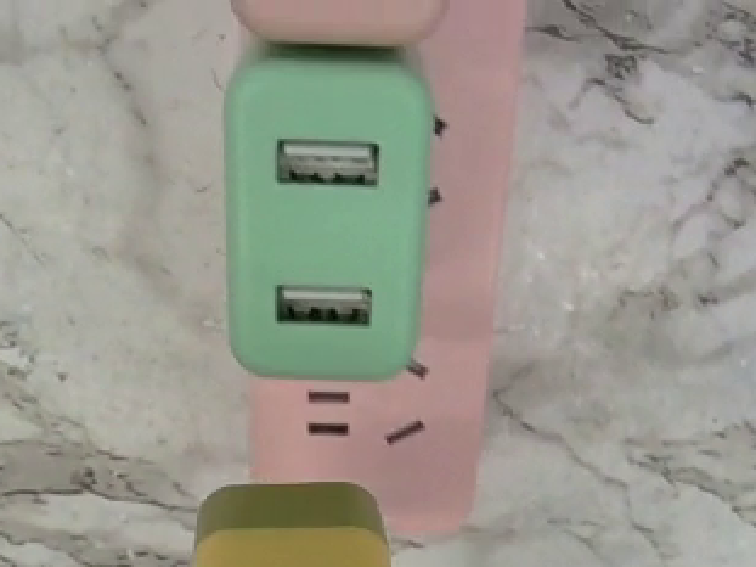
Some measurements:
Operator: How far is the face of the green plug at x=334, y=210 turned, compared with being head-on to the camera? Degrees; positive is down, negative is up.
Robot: 13
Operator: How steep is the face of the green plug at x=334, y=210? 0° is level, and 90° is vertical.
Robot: 0°
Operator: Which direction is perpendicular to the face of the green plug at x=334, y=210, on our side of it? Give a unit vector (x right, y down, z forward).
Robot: x=0.03, y=0.29, z=-0.96
